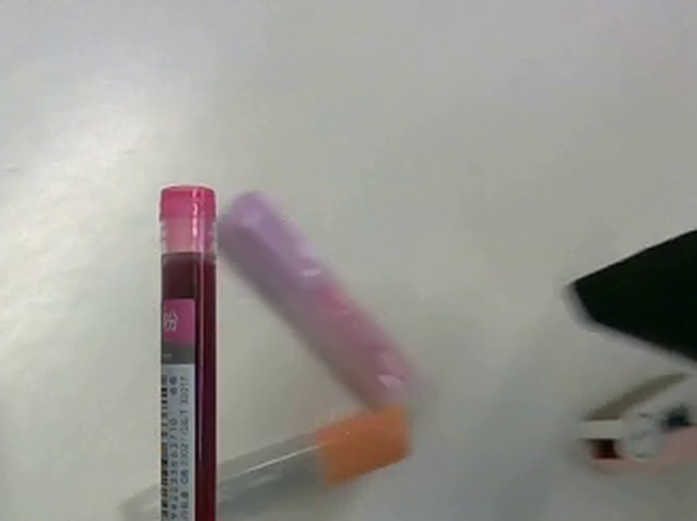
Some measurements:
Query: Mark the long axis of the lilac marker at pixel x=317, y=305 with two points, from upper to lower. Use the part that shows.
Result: x=227, y=208 and x=405, y=401
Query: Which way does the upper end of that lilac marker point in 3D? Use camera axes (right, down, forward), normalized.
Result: [-0.65, -0.72, -0.25]
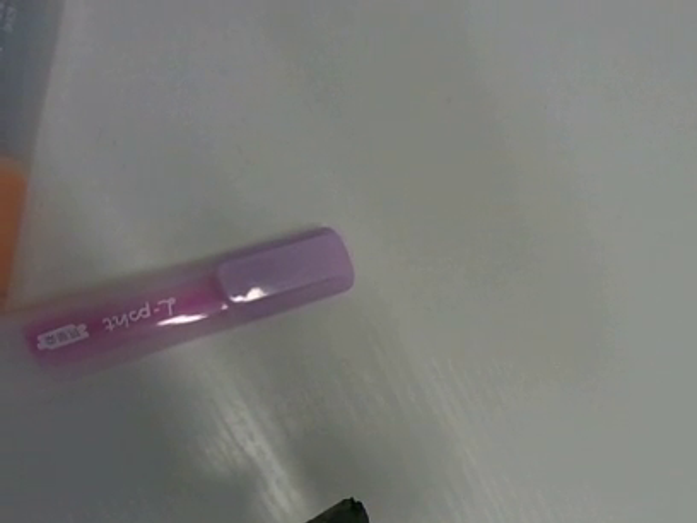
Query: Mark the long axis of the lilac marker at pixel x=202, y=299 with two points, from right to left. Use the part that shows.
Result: x=349, y=256 and x=29, y=349
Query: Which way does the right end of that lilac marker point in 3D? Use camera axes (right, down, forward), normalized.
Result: [0.92, -0.30, 0.25]
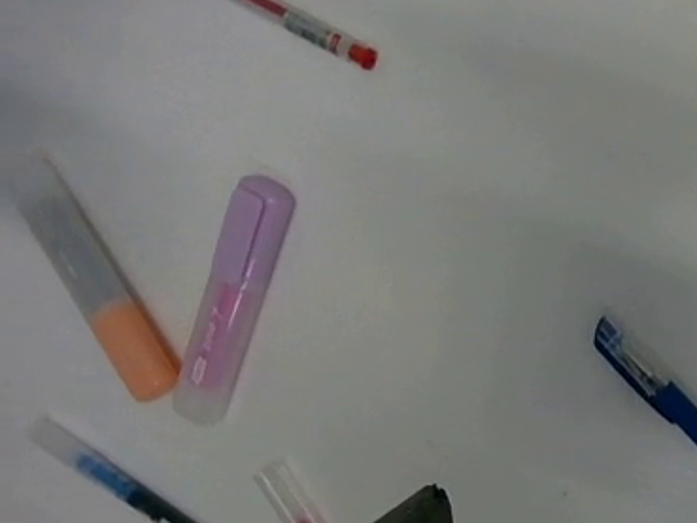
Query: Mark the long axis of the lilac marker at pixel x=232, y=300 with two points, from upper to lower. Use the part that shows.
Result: x=270, y=179 and x=194, y=422
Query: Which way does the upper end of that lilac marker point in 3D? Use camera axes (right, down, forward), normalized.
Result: [0.33, -0.88, -0.34]
